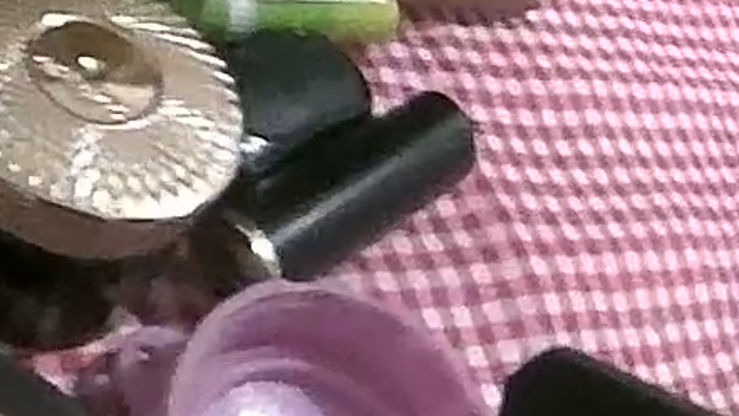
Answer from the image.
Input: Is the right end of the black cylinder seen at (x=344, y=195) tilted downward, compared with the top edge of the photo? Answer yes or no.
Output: No.
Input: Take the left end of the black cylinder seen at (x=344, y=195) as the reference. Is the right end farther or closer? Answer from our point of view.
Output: Farther.
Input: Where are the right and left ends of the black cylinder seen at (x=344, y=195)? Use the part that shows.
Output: (x=469, y=122) and (x=217, y=266)
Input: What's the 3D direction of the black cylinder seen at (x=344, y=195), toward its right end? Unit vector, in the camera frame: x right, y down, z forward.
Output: (0.59, -0.33, 0.74)
